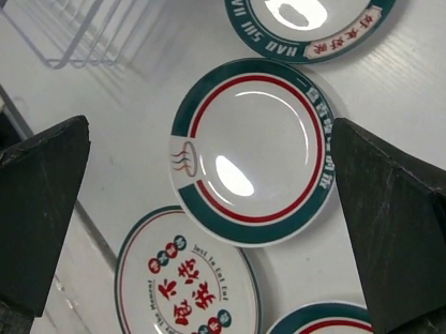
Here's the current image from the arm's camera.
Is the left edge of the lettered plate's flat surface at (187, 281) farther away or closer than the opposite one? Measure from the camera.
farther away
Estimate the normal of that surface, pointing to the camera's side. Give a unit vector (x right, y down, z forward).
[-0.50, 0.06, -0.87]
